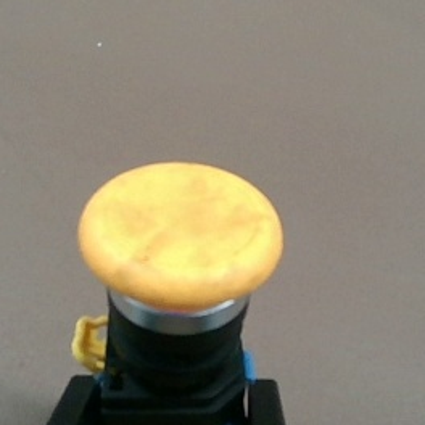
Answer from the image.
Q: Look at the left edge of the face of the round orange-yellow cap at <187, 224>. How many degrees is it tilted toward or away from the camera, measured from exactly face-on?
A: 1 deg toward the camera
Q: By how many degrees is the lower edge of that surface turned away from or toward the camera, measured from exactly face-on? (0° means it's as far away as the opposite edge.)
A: 48 deg toward the camera
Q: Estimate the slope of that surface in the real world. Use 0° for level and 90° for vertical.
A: 5 deg
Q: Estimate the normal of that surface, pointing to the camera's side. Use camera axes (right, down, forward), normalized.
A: [0.04, -0.76, -0.65]
